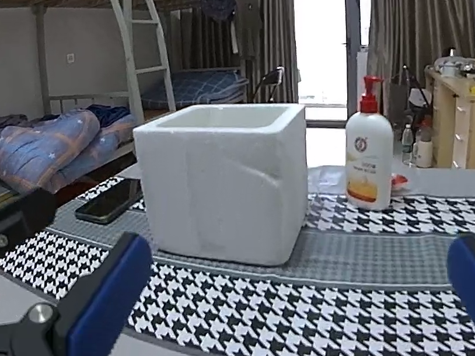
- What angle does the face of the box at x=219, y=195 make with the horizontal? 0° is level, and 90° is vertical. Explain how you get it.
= Normal (right, down, forward): (-0.32, 0.36, -0.88)
Up: (-0.08, -0.93, -0.36)
Result: 89 deg
